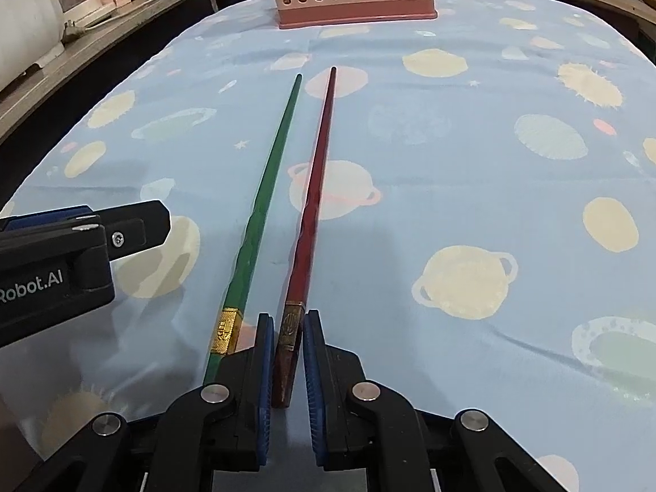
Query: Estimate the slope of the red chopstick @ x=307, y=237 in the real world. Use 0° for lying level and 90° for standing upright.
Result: 0 degrees.
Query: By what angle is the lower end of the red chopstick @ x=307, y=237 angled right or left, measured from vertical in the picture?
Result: Left by 9 degrees.
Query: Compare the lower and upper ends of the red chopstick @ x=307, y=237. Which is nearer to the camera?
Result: The lower end.
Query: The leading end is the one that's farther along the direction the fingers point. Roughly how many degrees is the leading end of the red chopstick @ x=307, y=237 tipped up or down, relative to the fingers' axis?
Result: Up by 38 degrees.
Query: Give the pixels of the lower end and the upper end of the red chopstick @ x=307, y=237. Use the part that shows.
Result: x=277, y=407 and x=333, y=67
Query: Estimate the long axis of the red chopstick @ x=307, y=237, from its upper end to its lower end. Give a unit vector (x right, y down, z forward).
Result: [-0.09, 0.80, -0.59]
